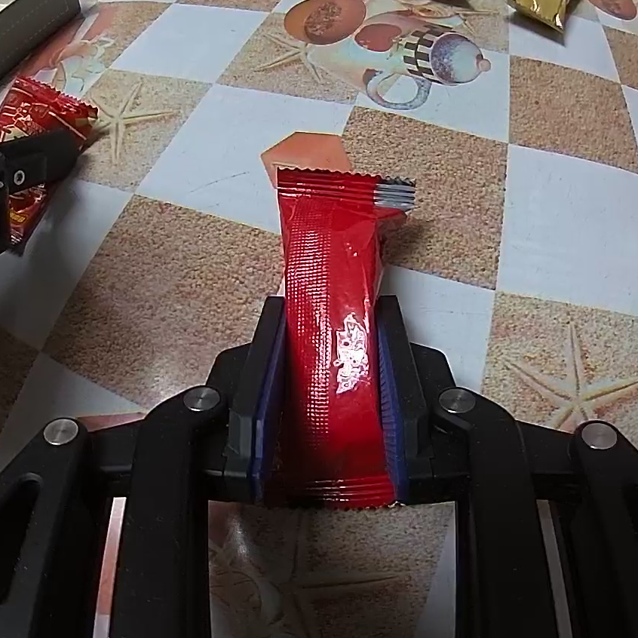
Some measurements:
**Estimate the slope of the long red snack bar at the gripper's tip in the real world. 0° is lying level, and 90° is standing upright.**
6 degrees

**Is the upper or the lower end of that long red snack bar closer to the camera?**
lower

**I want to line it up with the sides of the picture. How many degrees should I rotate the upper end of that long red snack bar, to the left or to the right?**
0 degrees

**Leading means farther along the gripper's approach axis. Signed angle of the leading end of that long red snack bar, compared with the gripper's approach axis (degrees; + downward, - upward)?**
-43

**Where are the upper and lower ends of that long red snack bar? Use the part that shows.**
(333, 169) and (332, 507)

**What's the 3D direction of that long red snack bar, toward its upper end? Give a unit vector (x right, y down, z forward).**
[0.01, -0.96, 0.29]

